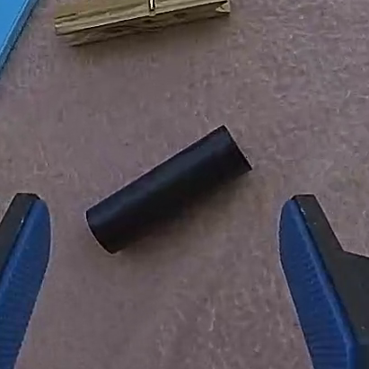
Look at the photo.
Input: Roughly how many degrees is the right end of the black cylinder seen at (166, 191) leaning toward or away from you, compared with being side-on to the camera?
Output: 8° toward
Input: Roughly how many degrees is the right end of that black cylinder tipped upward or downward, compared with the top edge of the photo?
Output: 32° up
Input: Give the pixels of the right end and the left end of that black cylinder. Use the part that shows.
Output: (238, 145) and (93, 237)
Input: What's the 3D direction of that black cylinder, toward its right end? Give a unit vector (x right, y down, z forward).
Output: (0.84, -0.54, -0.10)
